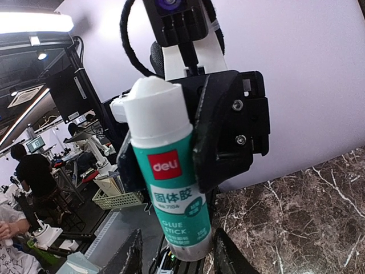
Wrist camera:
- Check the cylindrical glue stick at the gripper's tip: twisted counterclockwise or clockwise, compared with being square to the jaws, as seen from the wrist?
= CCW.
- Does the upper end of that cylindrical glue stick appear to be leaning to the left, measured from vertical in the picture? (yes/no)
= Yes.
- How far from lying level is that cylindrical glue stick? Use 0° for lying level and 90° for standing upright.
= 78°.
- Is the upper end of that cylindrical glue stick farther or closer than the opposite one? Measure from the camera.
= Closer.
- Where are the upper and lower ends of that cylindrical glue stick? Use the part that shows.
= (147, 77) and (195, 260)
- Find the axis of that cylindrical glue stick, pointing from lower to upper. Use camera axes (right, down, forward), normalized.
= x=-0.21, y=-0.93, z=-0.29
